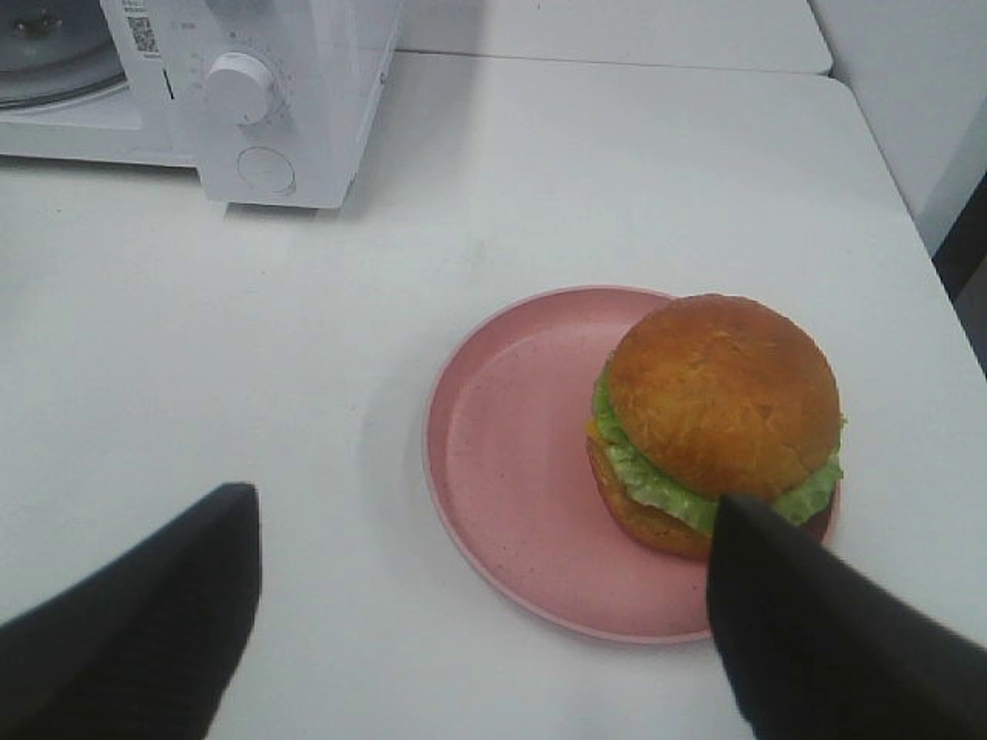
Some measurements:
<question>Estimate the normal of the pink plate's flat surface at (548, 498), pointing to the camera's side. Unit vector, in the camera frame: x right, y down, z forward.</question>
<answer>(0.02, -0.62, -0.78)</answer>
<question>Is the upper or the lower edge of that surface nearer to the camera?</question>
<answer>Lower.</answer>
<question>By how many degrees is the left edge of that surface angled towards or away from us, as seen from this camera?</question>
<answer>5 deg towards.</answer>
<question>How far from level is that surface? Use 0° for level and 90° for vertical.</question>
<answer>1 deg.</answer>
